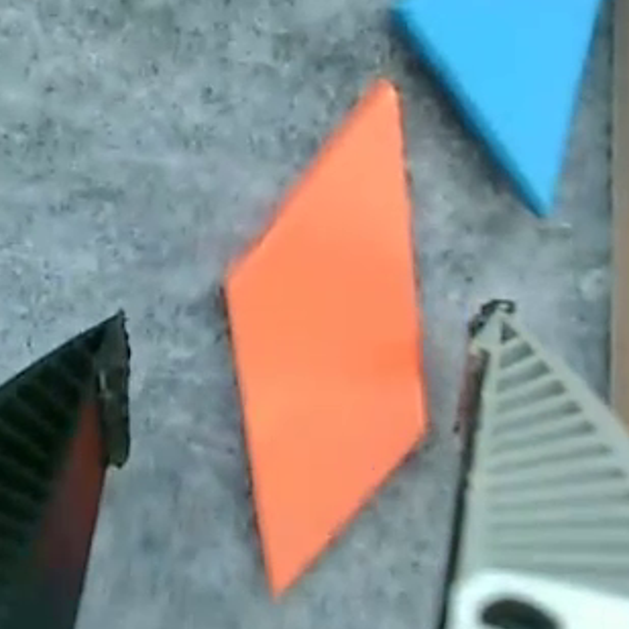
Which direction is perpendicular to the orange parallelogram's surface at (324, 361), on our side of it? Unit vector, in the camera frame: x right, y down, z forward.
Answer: x=0.20, y=0.27, z=-0.94
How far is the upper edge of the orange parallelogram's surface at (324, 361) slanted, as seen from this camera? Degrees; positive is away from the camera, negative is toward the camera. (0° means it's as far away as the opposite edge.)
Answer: -19
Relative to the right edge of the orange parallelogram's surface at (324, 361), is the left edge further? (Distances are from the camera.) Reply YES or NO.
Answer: NO
